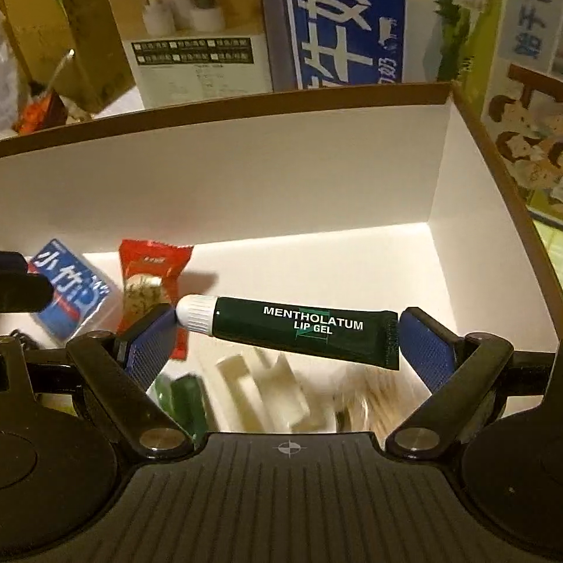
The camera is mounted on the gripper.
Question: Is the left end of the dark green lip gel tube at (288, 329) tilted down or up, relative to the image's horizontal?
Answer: Up.

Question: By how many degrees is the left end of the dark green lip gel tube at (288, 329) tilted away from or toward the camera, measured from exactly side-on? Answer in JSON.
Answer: {"direction": "none", "degrees": 0}

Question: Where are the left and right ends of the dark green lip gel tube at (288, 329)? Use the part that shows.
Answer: (176, 308) and (402, 344)

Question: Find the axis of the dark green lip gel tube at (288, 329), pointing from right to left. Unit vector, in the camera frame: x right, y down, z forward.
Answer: (-0.99, -0.16, 0.04)

